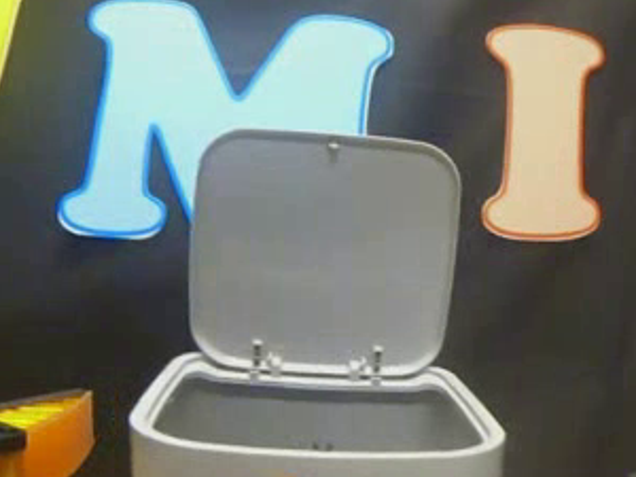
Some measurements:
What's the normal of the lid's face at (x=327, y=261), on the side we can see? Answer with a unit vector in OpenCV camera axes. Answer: x=0.07, y=0.24, z=-0.97
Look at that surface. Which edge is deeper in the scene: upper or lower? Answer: Lower.
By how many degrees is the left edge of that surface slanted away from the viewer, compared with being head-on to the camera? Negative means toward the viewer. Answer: -5
